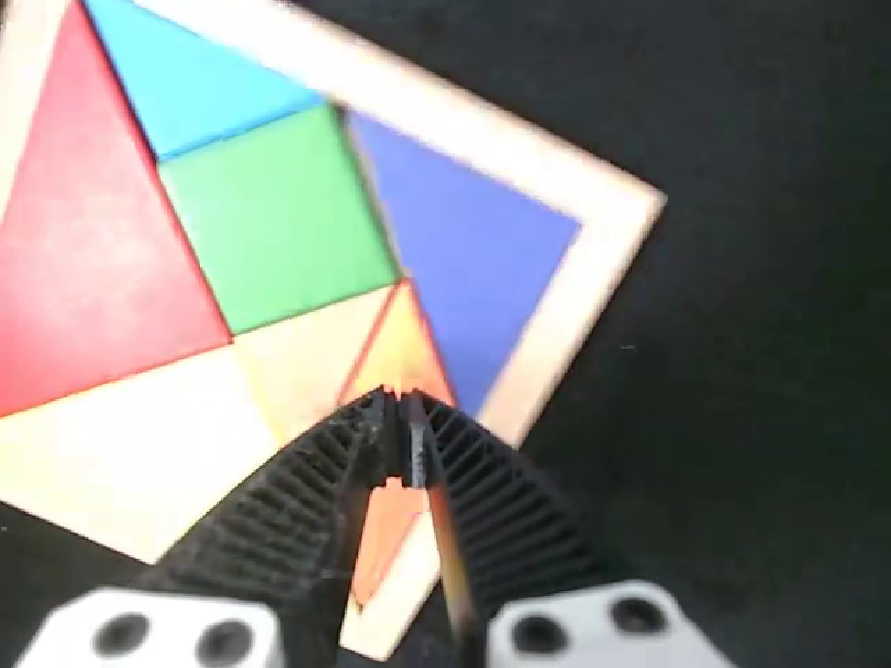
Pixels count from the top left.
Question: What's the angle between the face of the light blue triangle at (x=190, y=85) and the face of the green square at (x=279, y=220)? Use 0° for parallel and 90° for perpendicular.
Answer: 0°.

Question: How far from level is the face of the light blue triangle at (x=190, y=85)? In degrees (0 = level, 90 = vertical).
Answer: 0°.

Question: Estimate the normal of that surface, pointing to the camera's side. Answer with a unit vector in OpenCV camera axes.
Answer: x=-0.03, y=0.29, z=-0.96

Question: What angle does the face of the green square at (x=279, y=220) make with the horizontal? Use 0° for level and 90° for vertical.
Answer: 1°.

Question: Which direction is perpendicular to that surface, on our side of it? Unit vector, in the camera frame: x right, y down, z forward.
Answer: x=-0.02, y=0.29, z=-0.96

